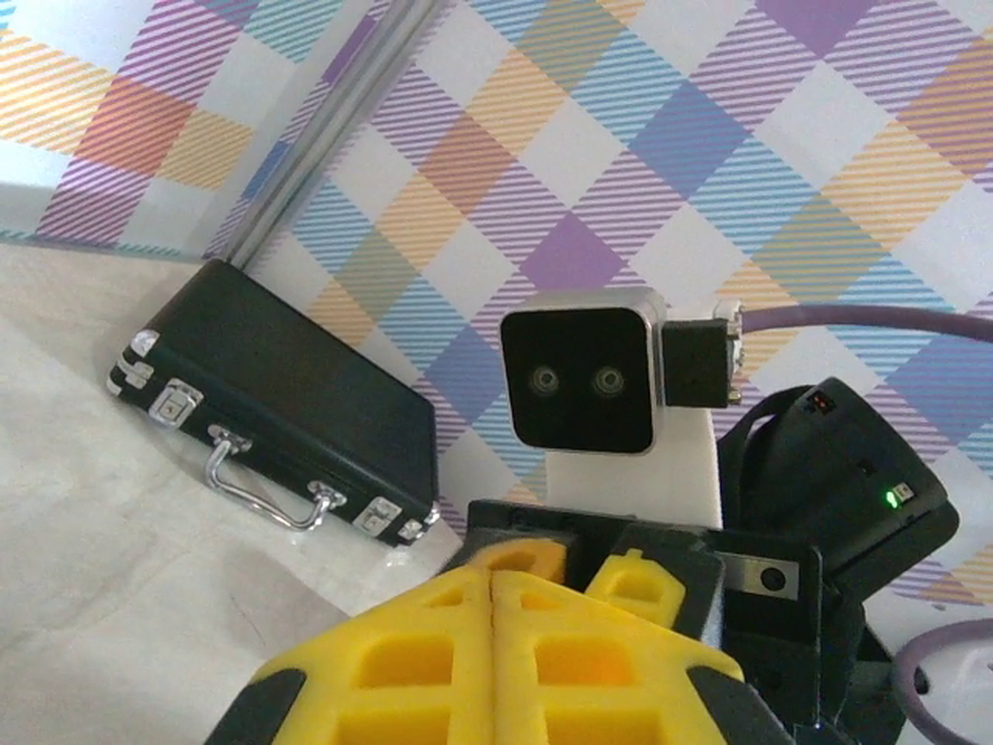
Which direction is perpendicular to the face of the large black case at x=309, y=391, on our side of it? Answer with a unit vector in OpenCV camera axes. (0.67, -0.68, -0.29)
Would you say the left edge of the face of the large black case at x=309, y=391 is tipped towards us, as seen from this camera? Yep.
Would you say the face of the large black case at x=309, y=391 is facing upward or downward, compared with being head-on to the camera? Upward.
